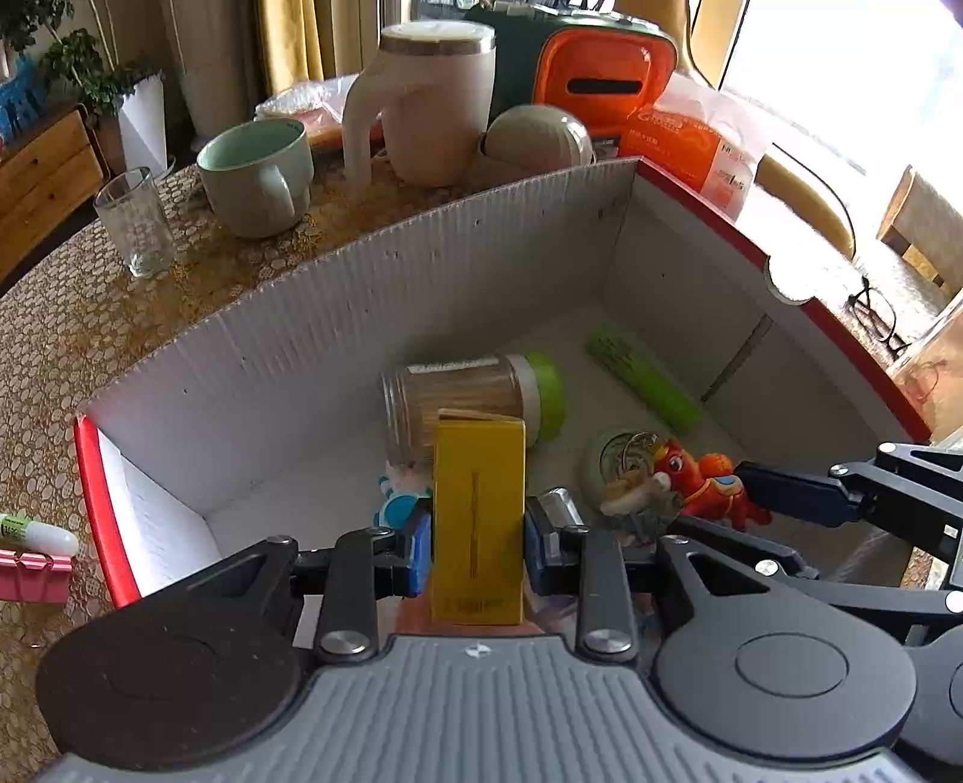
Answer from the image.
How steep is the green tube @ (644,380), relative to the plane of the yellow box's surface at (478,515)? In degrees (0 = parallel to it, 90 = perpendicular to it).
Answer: 6°
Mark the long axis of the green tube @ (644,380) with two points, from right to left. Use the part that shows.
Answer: (694,426) and (592,335)
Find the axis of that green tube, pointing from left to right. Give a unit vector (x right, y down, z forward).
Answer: x=0.67, y=0.65, z=-0.34
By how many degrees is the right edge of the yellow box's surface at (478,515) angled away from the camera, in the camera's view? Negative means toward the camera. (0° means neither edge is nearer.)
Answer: -2
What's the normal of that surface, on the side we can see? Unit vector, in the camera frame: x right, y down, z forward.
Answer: x=-0.02, y=-0.32, z=-0.95
